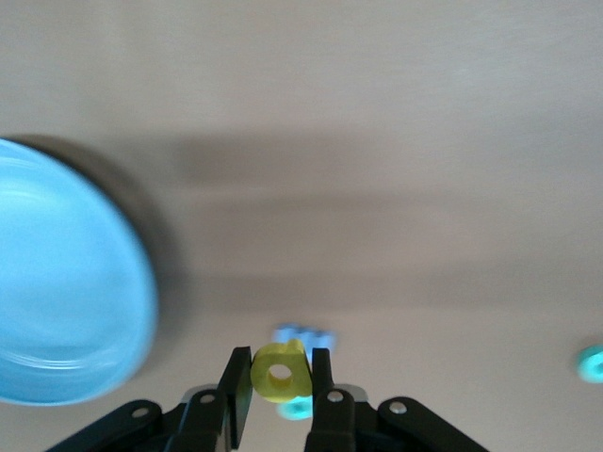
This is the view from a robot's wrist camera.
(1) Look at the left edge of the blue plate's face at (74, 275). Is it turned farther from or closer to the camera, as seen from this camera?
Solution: farther from the camera
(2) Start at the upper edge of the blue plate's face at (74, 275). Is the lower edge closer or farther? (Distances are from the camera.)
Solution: farther
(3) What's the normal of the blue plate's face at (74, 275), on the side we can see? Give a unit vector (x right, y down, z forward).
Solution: [-0.10, 0.32, -0.94]
